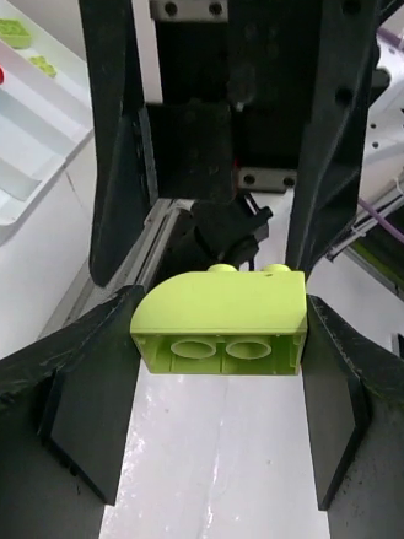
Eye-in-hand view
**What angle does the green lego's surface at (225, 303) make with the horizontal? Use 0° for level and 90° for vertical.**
43 degrees

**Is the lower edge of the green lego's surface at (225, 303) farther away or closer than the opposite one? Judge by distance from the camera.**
Closer

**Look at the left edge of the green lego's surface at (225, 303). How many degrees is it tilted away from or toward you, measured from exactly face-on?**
4 degrees away from me

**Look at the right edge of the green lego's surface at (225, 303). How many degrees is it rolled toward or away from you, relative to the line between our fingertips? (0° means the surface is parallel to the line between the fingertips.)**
2 degrees toward me

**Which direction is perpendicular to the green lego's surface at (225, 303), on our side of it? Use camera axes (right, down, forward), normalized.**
(-0.10, -0.49, -0.87)

